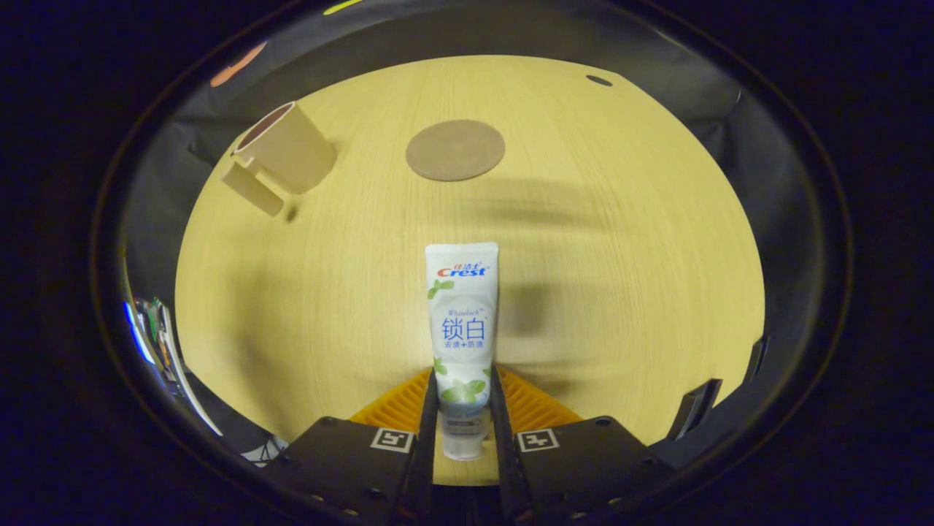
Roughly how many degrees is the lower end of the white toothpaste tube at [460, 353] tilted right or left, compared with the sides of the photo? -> right by 3 deg
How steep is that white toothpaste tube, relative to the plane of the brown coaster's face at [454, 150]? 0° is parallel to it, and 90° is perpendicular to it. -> 10 deg
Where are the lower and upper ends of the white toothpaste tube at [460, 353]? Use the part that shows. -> [466, 459] and [456, 243]
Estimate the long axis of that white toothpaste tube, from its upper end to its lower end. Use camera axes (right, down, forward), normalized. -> x=0.03, y=1.00, z=-0.06
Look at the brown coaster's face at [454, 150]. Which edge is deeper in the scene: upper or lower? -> upper
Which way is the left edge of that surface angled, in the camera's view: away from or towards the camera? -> away
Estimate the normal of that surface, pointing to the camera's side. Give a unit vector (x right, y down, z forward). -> x=-0.08, y=-0.22, z=-0.97
